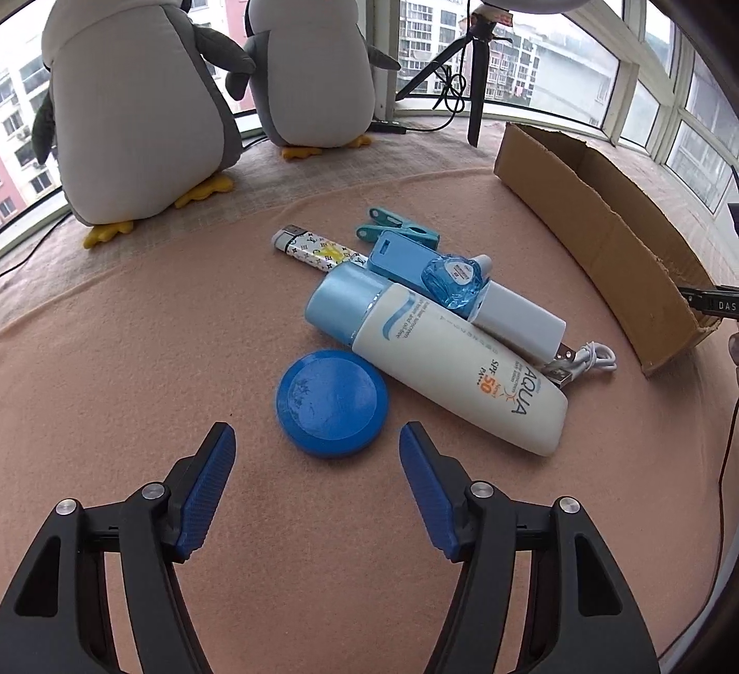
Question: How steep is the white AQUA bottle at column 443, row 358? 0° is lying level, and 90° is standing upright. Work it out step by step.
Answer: Ends: right column 564, row 435; left column 316, row 287
Axis, left to right (right, down, forward): [0.86, 0.49, -0.17]
Up: [0.10, -0.55, -0.83]
Result: 3°

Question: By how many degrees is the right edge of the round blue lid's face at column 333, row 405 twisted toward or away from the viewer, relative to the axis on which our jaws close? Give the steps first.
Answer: Normal (right, down, forward): [0.07, -0.47, -0.88]
Line between the fingertips: [0.99, 0.01, 0.17]
Result: 5° toward

